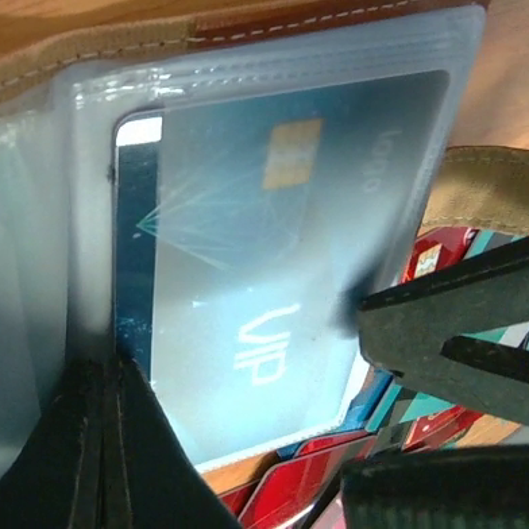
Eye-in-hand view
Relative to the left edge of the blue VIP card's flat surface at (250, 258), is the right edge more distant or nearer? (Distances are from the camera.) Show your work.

Normal (right, down, forward): (0.54, 0.57, -0.62)
Result: More distant.

